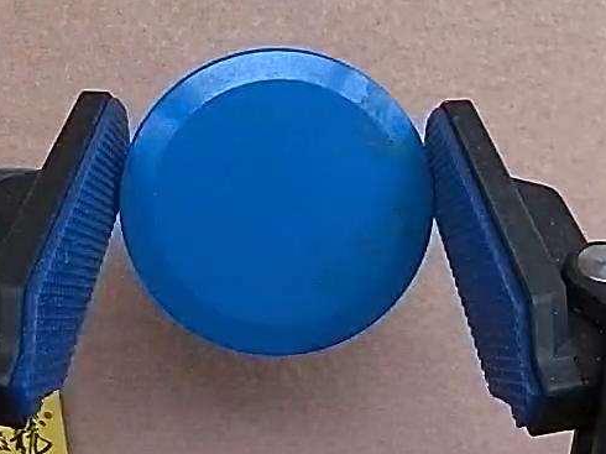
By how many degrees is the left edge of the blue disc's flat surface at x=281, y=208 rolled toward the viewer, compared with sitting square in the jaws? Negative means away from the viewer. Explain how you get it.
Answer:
Normal (right, down, forward): (0.13, 0.13, -0.98)
Line between the fingertips: (1.00, -0.01, 0.05)
Result: 4
